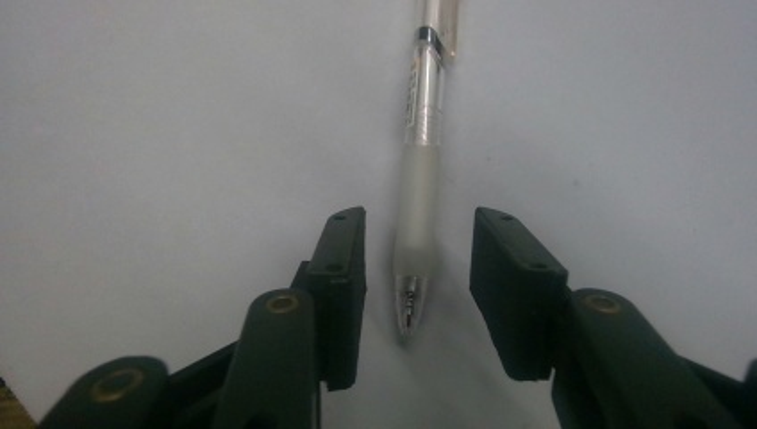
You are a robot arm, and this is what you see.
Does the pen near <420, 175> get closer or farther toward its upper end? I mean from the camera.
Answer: farther
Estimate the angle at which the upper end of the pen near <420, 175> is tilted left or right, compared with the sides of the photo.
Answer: right by 5°
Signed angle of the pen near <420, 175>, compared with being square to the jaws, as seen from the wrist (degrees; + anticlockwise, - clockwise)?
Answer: -6
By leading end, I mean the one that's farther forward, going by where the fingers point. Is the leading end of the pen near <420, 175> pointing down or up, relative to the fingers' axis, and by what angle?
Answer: up by 60°
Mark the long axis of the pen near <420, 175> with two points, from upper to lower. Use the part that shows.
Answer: <434, 0> and <407, 337>
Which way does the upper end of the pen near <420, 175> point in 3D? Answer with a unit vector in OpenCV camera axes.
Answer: (0.10, -0.97, 0.21)
